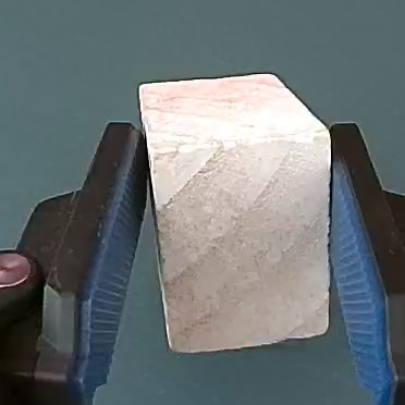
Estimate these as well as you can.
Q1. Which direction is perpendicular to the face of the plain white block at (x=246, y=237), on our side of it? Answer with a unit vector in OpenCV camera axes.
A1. [0.10, 0.36, -0.93]

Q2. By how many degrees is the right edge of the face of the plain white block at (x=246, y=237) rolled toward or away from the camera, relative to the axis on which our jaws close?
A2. Away from the camera by 8 degrees.

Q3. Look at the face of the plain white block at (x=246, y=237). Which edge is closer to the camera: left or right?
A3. The left edge.

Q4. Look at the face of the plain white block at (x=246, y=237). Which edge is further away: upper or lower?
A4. The lower edge.

